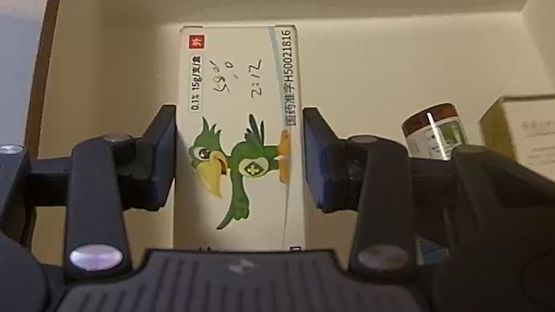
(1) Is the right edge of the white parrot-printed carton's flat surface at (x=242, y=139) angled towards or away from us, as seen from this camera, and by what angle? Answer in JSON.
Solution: {"direction": "away", "degrees": 1}
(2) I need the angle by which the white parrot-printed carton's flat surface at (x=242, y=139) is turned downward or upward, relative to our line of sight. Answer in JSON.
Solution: {"direction": "up", "degrees": 16}
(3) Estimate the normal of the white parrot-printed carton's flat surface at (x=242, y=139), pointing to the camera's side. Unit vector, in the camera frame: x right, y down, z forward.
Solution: [0.09, -0.25, -0.96]
